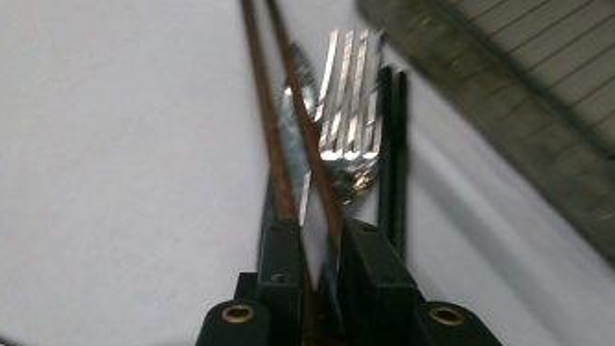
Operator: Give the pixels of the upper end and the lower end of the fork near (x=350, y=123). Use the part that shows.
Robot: (x=350, y=30) and (x=349, y=208)
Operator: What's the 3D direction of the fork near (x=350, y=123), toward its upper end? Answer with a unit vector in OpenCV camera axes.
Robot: (0.04, -0.88, 0.47)
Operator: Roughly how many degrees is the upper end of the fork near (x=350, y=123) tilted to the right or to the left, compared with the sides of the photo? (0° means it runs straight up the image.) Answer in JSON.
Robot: {"direction": "none", "degrees": 0}
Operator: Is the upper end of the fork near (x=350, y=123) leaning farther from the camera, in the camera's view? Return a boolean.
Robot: True
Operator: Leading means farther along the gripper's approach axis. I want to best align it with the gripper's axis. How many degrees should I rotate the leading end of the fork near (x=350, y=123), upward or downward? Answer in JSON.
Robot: {"turn": "down", "degrees": 51}
